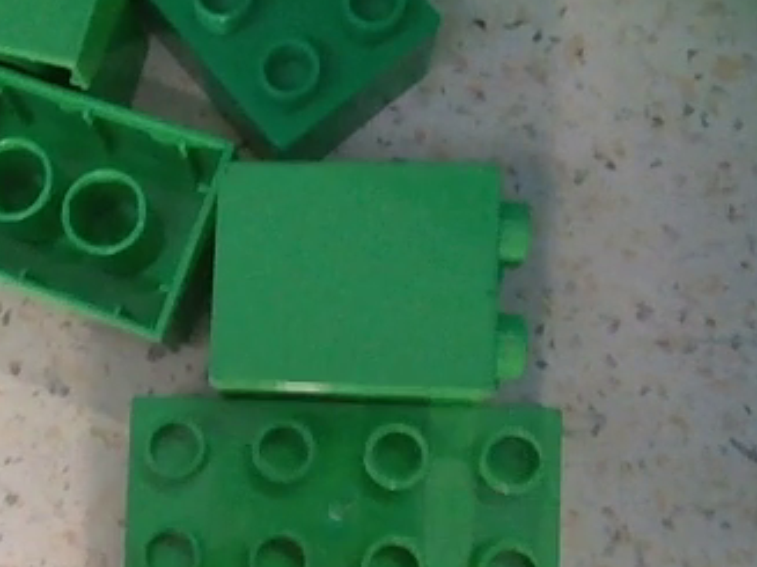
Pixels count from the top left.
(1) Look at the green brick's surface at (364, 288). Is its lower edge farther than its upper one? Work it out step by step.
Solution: Normal (right, down, forward): (0.09, -0.21, -0.97)
Result: nope
